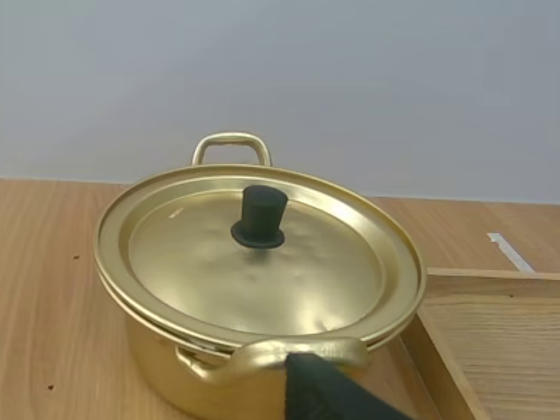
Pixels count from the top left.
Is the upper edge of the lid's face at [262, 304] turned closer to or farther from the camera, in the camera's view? Farther
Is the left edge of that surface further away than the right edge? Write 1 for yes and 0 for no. 0
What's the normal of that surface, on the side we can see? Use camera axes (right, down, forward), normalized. [0.14, -0.85, -0.50]
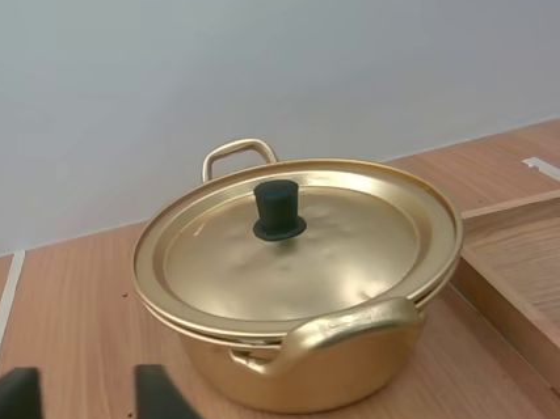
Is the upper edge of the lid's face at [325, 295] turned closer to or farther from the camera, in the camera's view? Farther
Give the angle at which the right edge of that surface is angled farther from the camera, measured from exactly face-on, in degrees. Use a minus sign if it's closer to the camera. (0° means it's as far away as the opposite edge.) -6
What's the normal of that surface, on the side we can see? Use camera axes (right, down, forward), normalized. [-0.14, -0.86, -0.49]
